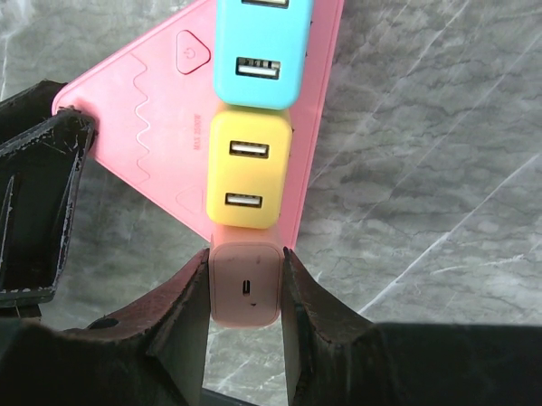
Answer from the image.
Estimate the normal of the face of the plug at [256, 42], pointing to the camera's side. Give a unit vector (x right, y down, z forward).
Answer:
[-0.01, 0.47, -0.88]
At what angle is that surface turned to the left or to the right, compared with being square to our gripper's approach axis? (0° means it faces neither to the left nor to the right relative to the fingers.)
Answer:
left by 2°
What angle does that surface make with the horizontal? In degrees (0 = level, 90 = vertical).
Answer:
10°
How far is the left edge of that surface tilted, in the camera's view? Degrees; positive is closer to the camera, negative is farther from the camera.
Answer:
-2
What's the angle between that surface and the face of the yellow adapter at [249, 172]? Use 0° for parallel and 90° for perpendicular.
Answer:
1°
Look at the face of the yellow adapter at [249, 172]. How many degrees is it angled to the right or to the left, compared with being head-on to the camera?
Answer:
left by 3°
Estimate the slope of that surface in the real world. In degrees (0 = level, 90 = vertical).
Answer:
11°
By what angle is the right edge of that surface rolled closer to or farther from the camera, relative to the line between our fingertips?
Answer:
closer by 1°
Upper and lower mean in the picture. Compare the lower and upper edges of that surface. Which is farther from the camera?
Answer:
lower
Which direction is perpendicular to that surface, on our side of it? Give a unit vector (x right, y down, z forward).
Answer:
[0.00, 0.49, -0.87]
